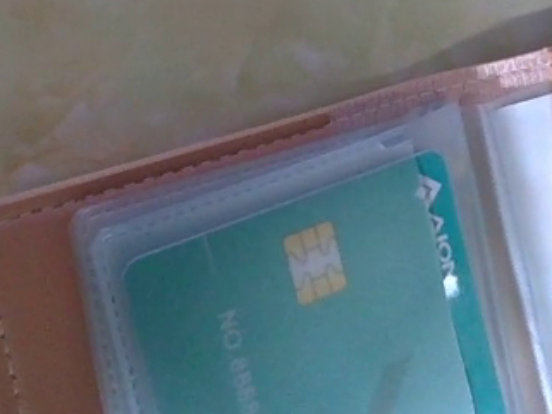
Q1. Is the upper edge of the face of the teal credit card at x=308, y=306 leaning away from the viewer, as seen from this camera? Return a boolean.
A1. false

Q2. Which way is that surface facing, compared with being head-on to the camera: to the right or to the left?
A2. to the right

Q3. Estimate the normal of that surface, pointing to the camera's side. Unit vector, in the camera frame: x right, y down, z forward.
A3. x=0.28, y=0.22, z=-0.93

